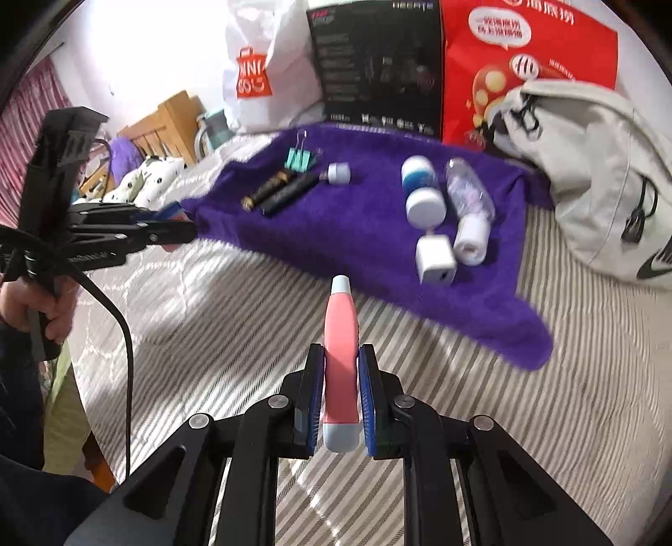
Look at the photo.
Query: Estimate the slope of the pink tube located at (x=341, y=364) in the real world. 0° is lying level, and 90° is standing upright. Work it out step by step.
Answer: Ends: upper (x=341, y=275); lower (x=341, y=452)
Axis, lower to upper (right, down, forward): [0.01, -0.87, 0.49]
Up: [-0.17, -0.58, -0.79]
Result: 7 deg
